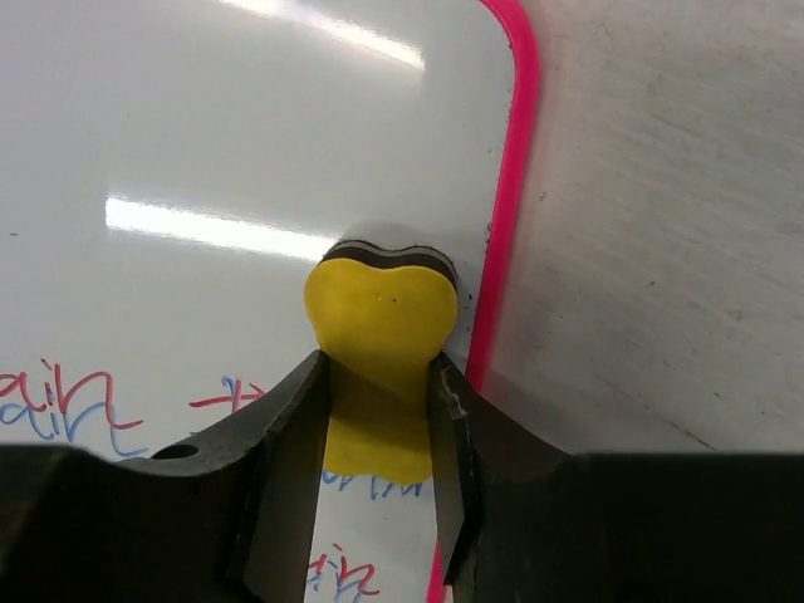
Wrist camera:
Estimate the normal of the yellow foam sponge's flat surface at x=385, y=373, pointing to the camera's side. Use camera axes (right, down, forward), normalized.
x=-0.04, y=0.45, z=-0.89
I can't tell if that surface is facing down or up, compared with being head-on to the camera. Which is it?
Down
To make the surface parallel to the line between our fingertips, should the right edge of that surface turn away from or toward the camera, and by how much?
Turn it 2 deg away from the camera
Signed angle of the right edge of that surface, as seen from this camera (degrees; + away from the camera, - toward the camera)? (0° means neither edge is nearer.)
-5
